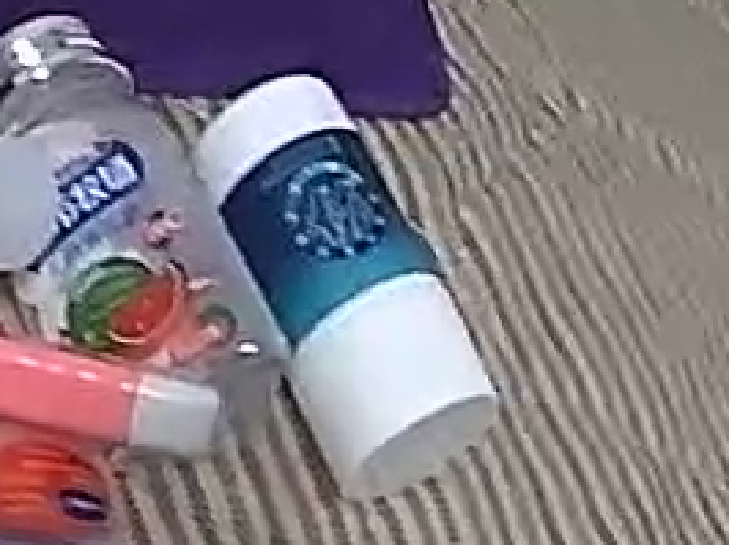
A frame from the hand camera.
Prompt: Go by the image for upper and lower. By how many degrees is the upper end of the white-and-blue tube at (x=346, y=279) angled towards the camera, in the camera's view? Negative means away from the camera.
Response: -23

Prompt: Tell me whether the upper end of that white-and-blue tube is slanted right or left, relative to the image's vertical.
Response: left

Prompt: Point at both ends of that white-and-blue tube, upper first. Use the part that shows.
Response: (x=255, y=87) and (x=426, y=476)

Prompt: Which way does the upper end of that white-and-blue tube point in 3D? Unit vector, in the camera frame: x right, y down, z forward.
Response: [-0.42, -0.83, 0.38]

